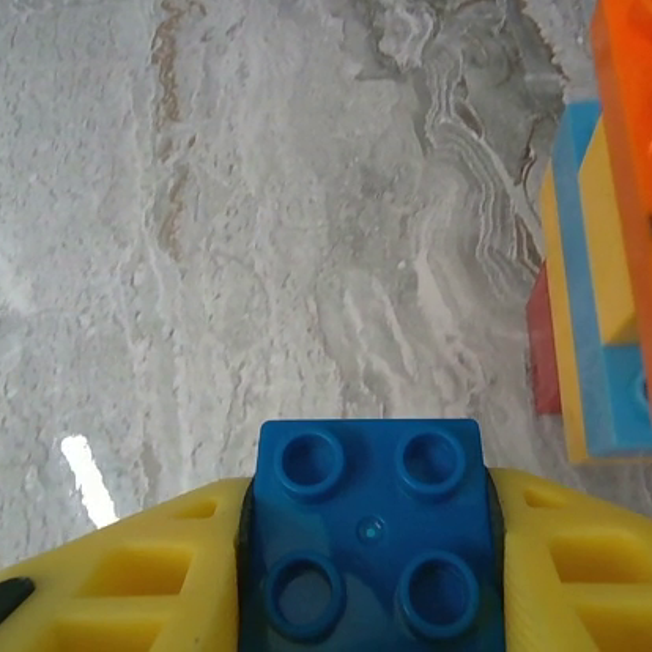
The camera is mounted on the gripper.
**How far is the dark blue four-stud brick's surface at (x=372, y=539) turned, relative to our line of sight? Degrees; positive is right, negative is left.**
-1

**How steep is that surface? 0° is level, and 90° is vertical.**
16 degrees

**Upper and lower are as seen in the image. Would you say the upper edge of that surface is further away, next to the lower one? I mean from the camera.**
yep

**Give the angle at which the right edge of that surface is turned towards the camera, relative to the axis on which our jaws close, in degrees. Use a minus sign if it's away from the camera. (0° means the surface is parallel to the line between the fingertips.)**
1

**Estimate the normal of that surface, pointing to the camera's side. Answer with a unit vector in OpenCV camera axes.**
(-0.08, -0.52, -0.85)

